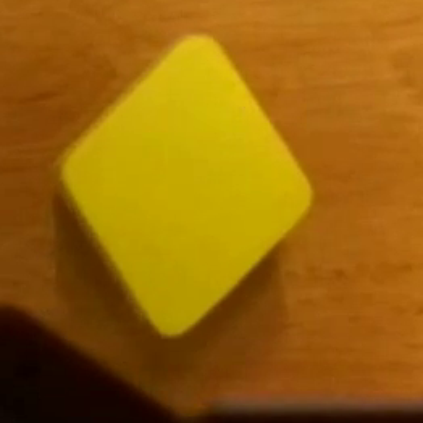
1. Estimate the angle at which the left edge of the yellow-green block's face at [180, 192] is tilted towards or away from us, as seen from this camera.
towards by 8 degrees
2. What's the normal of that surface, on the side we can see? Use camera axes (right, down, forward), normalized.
(0.17, -0.01, -0.99)
